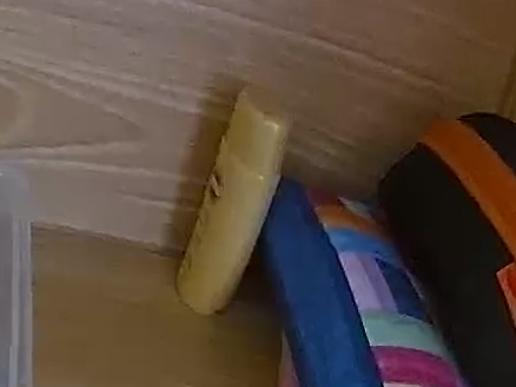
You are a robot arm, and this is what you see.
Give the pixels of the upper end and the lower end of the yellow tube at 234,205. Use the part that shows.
265,96 and 196,313
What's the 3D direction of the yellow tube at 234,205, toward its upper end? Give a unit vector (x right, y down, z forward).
(0.31, -0.87, -0.38)
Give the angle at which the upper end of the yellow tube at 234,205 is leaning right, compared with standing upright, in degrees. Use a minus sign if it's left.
-2
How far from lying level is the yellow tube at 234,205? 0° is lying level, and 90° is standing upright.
88 degrees
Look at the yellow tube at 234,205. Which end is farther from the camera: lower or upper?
lower
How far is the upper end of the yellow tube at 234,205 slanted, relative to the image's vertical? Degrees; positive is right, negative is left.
17
